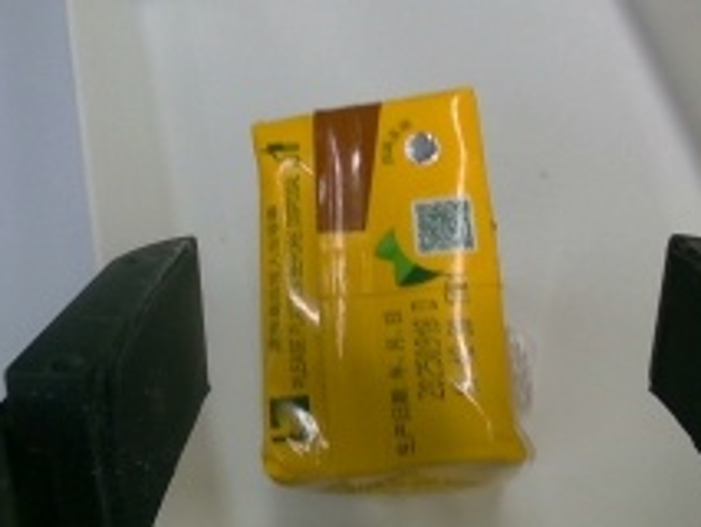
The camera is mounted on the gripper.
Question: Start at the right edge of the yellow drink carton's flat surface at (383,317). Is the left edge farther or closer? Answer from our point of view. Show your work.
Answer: Normal (right, down, forward): (-0.23, -0.28, -0.93)
Result: Farther.

